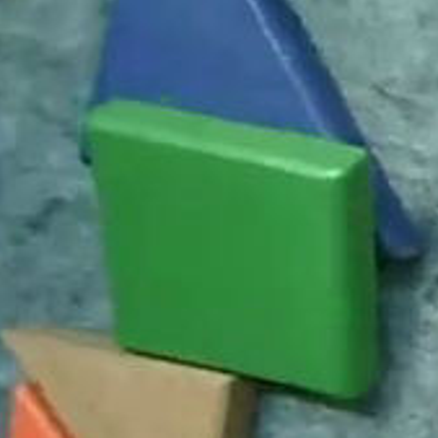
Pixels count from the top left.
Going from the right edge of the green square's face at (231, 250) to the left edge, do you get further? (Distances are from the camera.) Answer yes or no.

Yes.

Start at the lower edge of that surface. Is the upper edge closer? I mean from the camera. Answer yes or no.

Yes.

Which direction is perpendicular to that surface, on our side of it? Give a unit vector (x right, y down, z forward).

x=-0.54, y=0.38, z=-0.75

